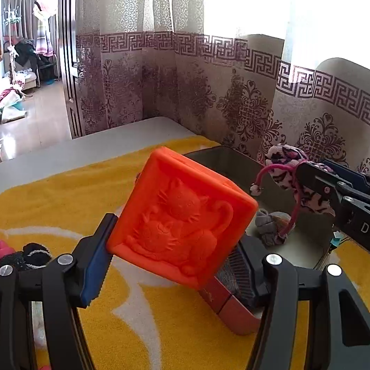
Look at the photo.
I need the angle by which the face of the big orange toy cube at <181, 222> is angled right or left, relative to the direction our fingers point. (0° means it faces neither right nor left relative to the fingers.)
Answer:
3° left
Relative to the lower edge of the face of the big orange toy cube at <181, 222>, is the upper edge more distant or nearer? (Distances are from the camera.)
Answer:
nearer
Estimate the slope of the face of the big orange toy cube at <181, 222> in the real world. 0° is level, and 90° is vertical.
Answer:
57°
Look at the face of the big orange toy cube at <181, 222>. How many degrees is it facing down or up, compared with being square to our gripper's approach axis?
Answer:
15° up
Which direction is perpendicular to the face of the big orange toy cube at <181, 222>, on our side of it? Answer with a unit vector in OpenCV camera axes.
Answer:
x=0.03, y=0.12, z=-0.99
